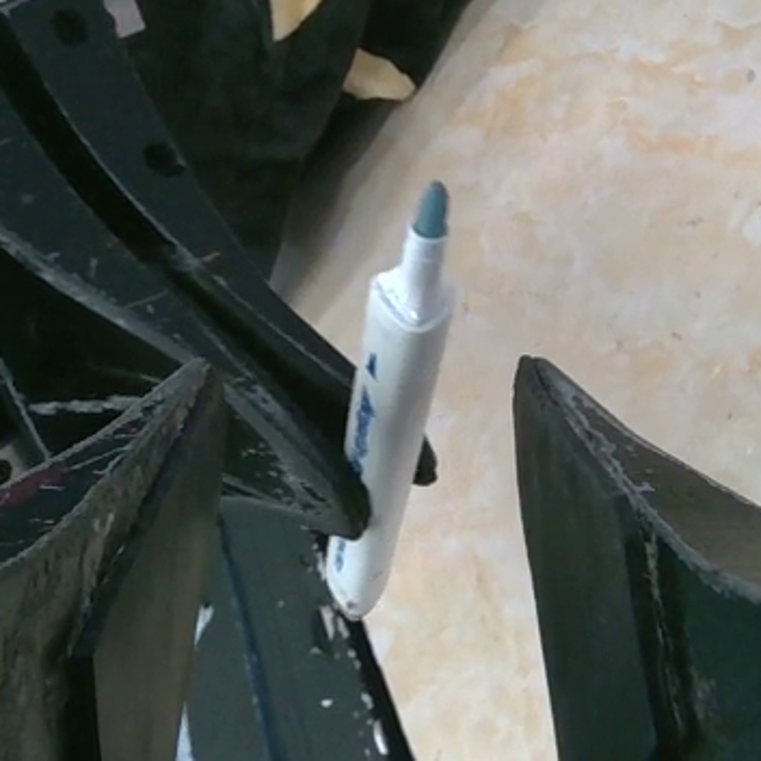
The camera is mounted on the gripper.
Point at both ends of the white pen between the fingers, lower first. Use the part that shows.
(x=359, y=620) and (x=429, y=181)
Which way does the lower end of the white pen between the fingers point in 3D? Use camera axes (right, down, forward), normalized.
x=-0.09, y=0.66, z=0.74
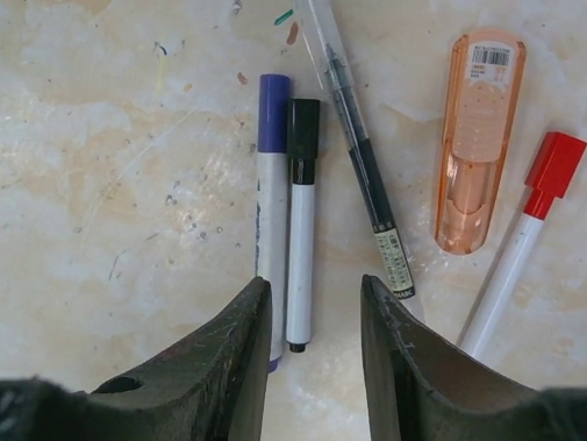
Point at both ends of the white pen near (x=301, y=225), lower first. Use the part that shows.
(x=299, y=352) and (x=304, y=99)
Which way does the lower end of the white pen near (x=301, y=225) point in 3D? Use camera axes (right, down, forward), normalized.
x=-0.02, y=0.98, z=0.19
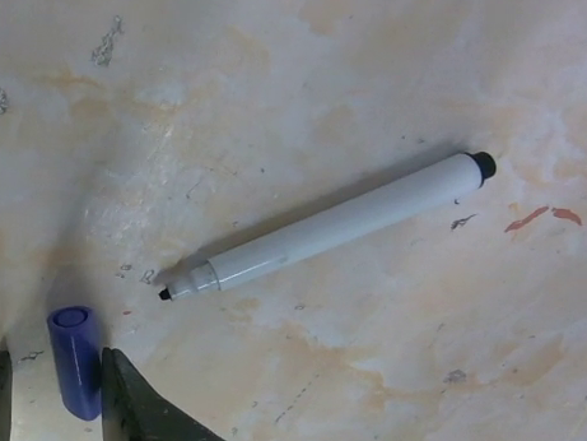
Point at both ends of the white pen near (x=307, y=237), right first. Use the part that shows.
(x=494, y=161) and (x=160, y=297)
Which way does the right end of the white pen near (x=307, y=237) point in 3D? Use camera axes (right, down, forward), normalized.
x=0.88, y=-0.37, z=0.31
